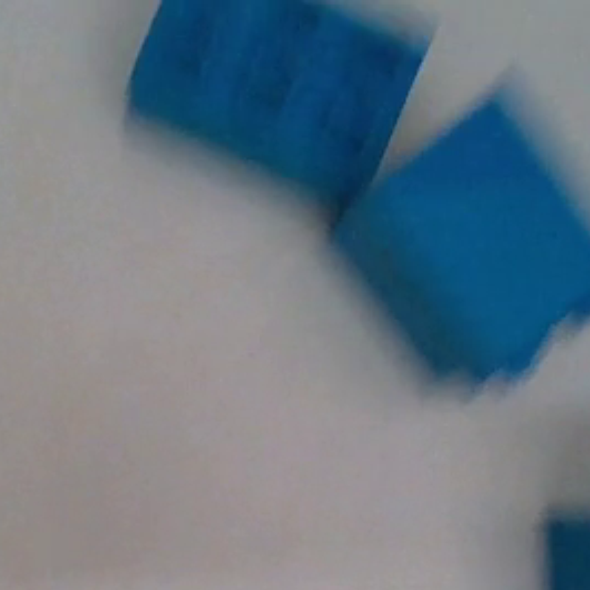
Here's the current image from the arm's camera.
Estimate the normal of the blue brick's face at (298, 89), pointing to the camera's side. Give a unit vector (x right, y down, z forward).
[0.24, -0.20, -0.95]
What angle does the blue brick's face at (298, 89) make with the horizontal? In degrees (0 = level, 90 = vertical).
1 degree
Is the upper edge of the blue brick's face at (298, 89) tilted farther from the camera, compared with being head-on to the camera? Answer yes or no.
yes
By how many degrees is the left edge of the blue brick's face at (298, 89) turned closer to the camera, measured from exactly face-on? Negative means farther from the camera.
15
